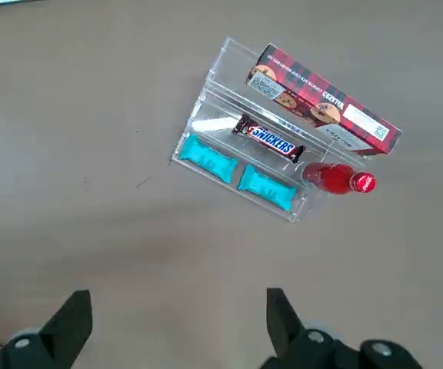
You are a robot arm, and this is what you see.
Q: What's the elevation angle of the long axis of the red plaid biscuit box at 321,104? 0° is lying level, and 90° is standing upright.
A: 1°
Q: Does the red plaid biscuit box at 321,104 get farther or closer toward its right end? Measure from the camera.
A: farther
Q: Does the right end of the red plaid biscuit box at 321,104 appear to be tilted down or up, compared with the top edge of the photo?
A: down
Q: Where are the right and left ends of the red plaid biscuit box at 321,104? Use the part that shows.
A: 391,150 and 256,62
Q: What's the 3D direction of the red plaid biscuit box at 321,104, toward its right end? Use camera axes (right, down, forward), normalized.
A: (0.84, 0.52, 0.12)
